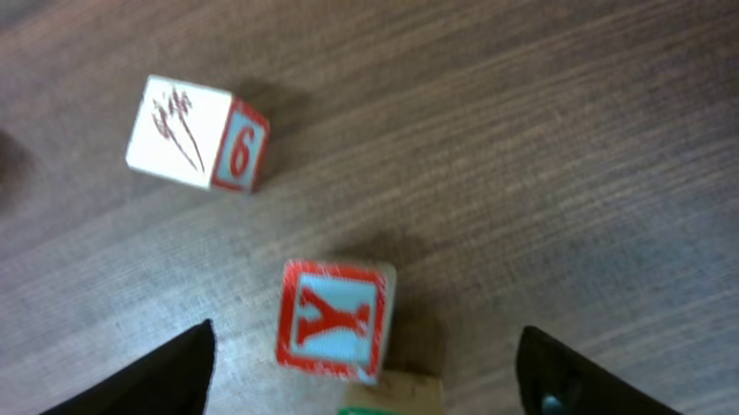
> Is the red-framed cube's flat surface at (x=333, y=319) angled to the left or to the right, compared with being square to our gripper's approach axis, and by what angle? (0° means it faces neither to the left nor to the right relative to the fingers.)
9 deg left
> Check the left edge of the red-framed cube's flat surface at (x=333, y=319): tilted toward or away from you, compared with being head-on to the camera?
away
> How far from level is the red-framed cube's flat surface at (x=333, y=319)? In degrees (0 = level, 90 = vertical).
2 deg
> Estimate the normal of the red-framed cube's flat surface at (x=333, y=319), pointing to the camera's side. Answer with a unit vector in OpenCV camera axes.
x=-0.14, y=-0.11, z=-0.98
